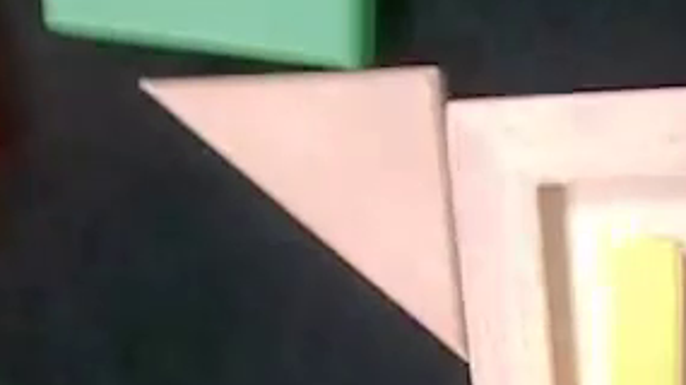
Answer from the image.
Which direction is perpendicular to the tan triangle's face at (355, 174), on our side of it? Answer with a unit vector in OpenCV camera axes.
x=-0.33, y=0.14, z=-0.93
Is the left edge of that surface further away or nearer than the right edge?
Further away.
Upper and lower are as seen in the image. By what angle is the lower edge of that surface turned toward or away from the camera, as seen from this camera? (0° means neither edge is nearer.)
8 degrees away.
